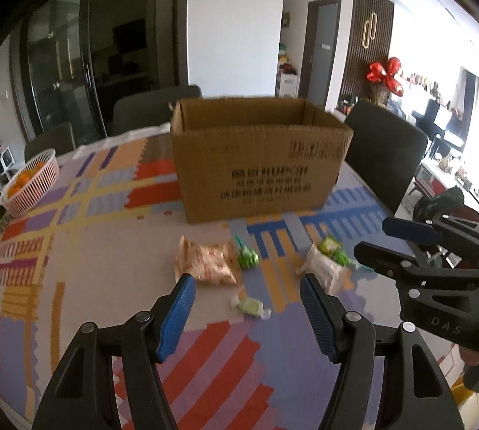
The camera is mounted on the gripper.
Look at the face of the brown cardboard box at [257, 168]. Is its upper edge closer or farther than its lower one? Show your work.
Normal (right, down, forward): x=0.17, y=0.74, z=-0.65
Result: closer
